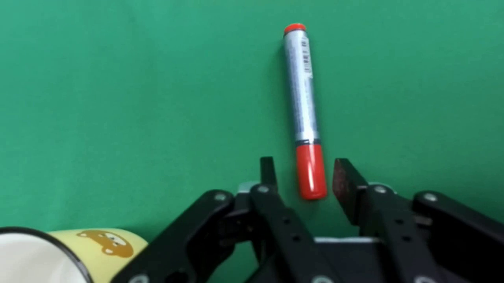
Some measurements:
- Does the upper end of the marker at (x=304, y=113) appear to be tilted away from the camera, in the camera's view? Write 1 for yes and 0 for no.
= 1
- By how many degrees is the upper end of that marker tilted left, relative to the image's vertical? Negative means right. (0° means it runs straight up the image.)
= 6
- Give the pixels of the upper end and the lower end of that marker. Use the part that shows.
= (x=294, y=23) and (x=313, y=199)
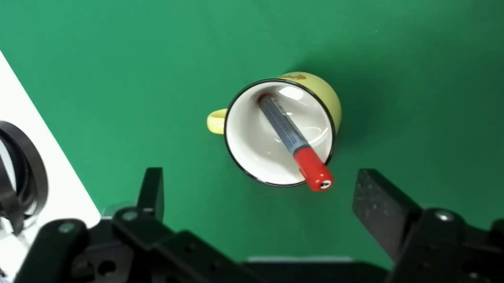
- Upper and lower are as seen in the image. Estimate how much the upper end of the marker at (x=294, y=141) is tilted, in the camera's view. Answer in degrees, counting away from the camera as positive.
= 42
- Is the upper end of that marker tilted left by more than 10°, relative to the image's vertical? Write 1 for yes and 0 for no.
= 1
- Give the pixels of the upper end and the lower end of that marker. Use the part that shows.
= (x=263, y=96) and (x=326, y=189)
